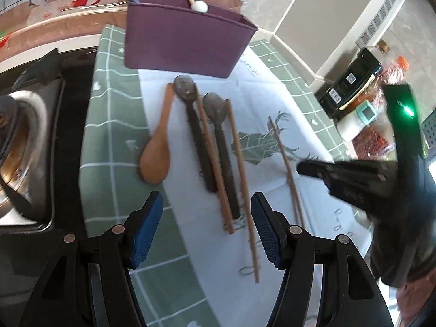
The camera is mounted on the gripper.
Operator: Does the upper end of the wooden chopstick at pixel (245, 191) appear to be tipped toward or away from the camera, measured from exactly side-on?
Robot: Away from the camera.
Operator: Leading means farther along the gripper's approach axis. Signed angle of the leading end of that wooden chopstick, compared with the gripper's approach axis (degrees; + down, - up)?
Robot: -43
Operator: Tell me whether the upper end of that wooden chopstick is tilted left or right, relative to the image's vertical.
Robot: Left.
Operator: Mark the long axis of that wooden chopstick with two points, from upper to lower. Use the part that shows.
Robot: (227, 99) and (256, 283)
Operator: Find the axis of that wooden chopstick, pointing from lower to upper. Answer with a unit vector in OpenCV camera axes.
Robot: x=-0.11, y=-0.89, z=0.43
